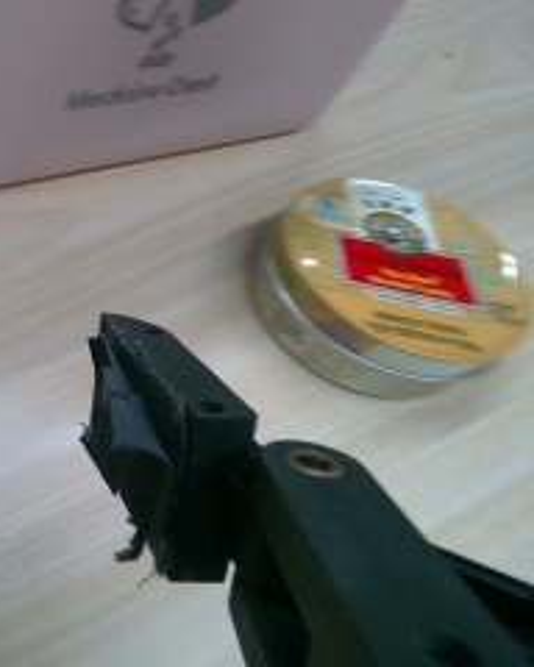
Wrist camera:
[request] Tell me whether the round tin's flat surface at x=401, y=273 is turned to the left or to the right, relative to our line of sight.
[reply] right
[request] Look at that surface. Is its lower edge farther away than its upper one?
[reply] no
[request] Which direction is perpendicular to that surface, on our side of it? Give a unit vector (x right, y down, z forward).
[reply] (0.45, -0.54, -0.71)
